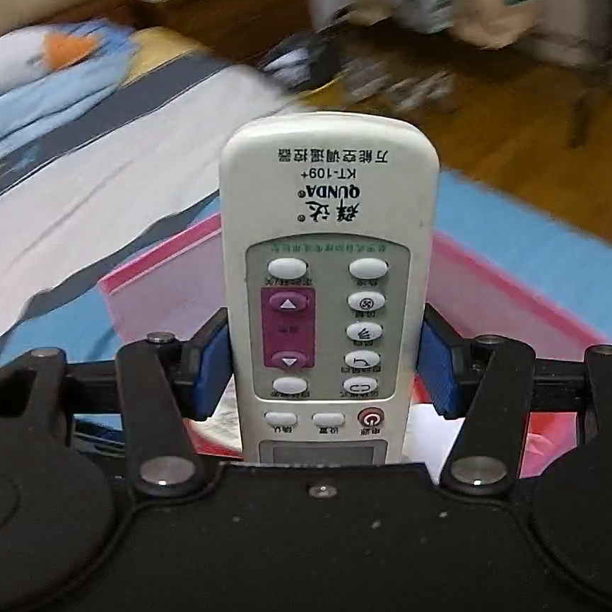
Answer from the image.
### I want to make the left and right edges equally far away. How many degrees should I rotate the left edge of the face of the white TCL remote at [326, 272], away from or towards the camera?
turn it 2° away from the camera

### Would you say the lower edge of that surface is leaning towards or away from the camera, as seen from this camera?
away

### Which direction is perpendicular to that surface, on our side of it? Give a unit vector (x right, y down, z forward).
[0.00, 0.46, -0.89]

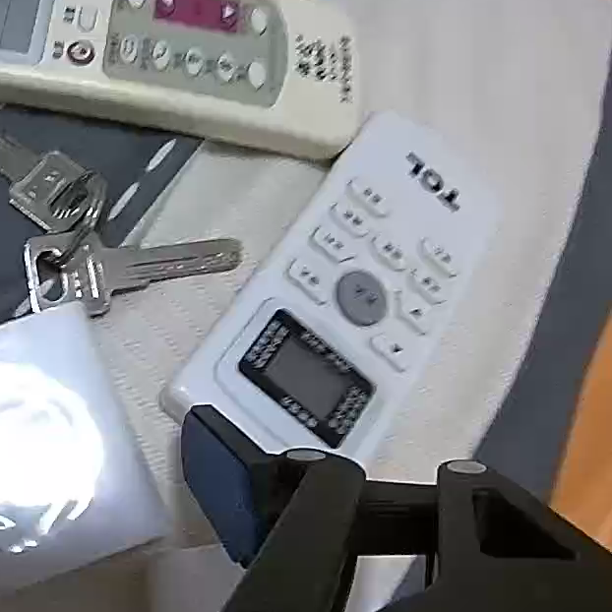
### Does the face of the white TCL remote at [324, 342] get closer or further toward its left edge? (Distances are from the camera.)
closer

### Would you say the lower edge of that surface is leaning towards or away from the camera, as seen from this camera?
towards

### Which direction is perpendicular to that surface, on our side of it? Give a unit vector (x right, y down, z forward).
[0.38, -0.36, -0.86]

